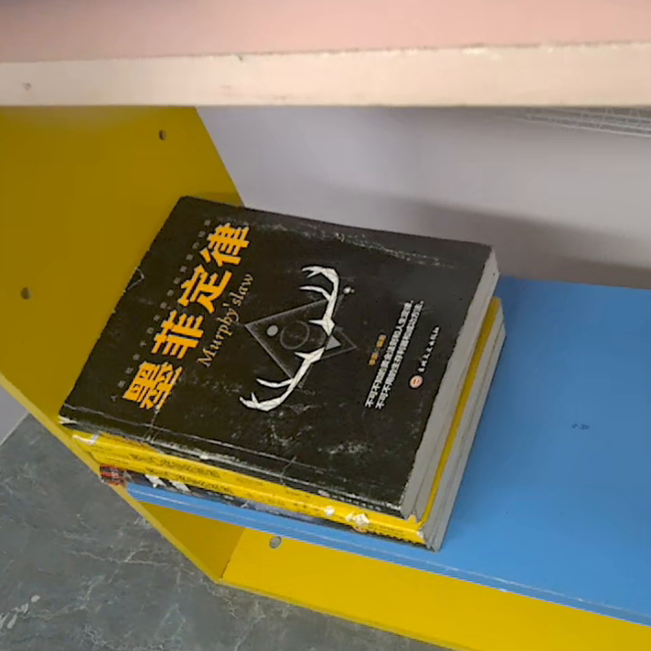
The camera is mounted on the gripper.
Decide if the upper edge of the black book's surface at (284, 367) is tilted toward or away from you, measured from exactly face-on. Away from me.
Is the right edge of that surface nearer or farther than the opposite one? Nearer.
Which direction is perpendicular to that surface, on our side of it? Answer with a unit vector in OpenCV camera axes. [-0.35, -0.57, -0.75]
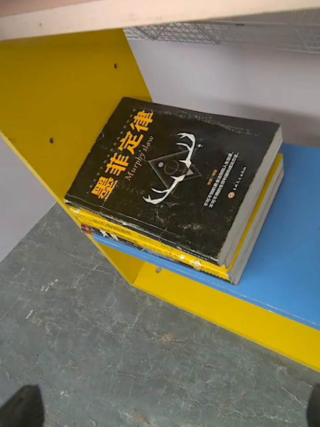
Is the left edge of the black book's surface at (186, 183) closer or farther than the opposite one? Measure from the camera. Farther.
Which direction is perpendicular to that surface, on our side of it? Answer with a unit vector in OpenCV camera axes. [-0.40, -0.50, -0.77]
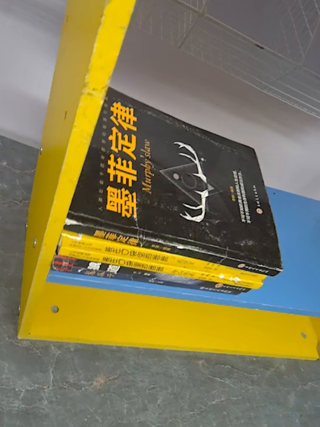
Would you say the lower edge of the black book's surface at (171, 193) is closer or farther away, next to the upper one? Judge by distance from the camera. Closer.
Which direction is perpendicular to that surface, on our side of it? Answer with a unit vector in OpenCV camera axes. [0.47, -0.53, -0.71]
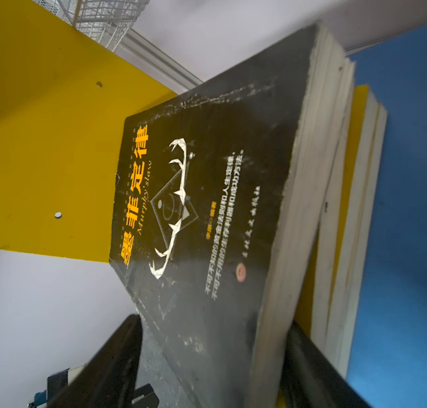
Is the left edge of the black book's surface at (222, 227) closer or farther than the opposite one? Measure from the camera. Farther.
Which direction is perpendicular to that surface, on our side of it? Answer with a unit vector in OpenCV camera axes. [-0.79, -0.15, -0.59]
